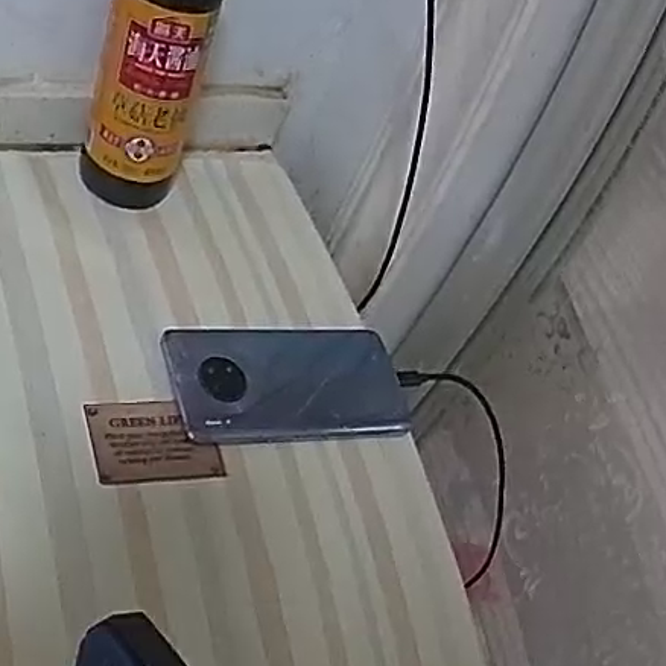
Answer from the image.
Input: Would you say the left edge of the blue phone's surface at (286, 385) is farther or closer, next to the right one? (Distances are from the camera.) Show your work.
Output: Normal (right, down, forward): x=0.44, y=-0.62, z=-0.65
Result: closer
